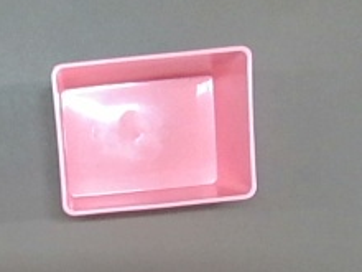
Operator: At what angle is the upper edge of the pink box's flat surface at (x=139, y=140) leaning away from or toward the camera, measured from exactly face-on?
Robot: Away by 2 degrees
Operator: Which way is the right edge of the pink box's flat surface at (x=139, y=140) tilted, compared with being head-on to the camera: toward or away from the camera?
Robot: Away
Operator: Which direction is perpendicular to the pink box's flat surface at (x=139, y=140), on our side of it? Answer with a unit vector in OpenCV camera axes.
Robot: x=0.23, y=-0.04, z=-0.97
